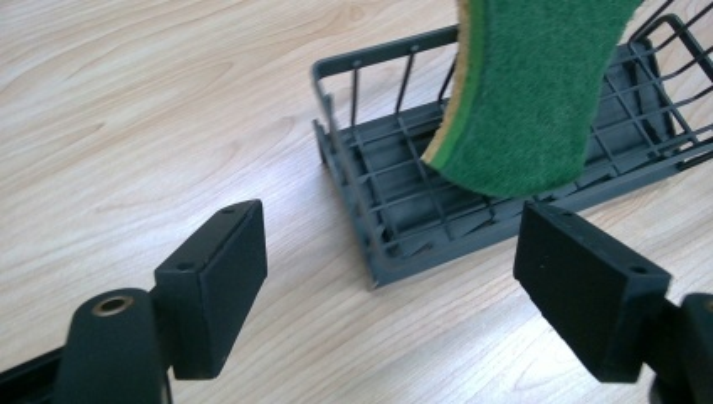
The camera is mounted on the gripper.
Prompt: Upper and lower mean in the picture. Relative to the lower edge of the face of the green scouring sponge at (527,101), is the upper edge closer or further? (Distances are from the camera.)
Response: closer

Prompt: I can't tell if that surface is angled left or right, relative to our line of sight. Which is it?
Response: right

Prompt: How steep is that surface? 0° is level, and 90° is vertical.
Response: 42 degrees

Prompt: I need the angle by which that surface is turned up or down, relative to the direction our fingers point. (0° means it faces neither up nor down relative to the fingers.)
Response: 8 degrees down

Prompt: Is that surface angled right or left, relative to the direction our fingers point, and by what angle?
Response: 12 degrees right

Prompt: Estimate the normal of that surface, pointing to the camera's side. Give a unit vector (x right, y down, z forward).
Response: x=0.21, y=0.41, z=-0.89

